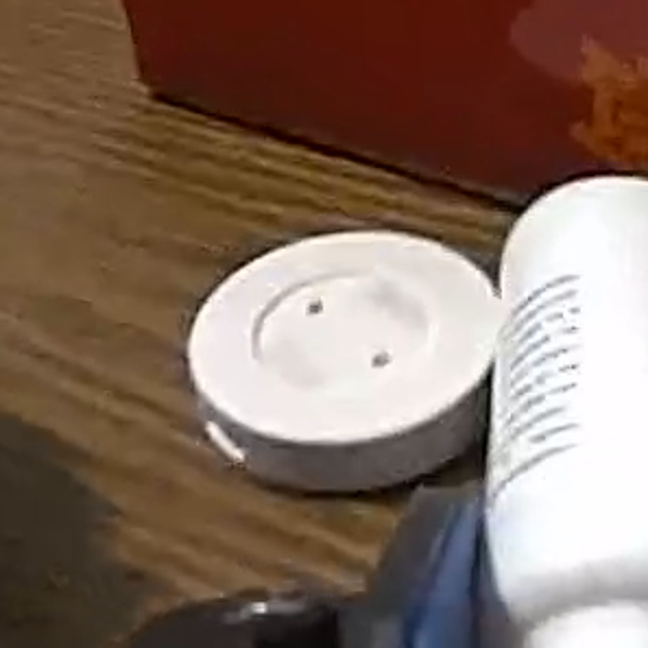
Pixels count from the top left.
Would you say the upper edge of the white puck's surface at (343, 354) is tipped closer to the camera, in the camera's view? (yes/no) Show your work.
Normal (right, down, forward): x=-0.14, y=-0.75, z=-0.65
Result: no
